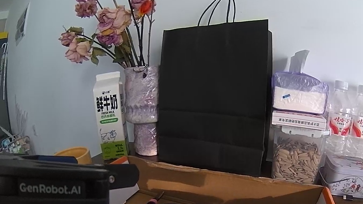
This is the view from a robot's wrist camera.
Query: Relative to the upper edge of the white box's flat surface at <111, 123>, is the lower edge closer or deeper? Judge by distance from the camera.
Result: Deeper
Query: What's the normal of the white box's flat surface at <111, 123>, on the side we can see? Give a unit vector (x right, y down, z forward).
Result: (0.14, 0.09, -0.99)
